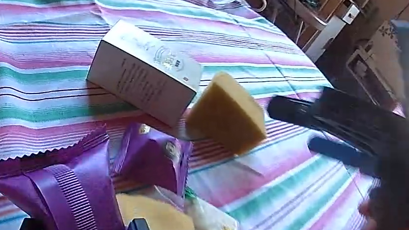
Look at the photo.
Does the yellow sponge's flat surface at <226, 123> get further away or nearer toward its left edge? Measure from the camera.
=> further away
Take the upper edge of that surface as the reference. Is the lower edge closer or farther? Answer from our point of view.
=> farther
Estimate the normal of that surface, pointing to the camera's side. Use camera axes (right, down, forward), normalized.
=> x=-0.18, y=0.51, z=-0.84
